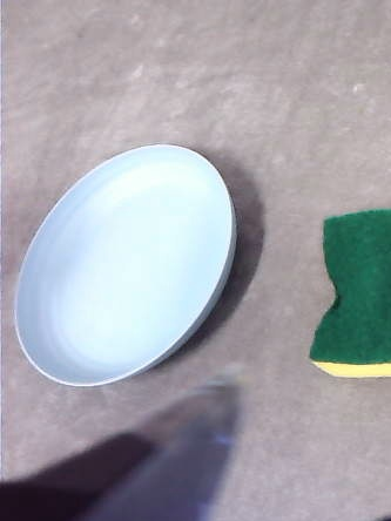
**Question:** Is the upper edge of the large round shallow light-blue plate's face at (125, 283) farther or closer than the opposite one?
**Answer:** farther

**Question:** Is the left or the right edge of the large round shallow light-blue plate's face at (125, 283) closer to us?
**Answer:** right

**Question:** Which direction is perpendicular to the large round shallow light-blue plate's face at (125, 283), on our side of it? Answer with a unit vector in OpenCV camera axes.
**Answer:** (-0.58, -0.38, -0.72)

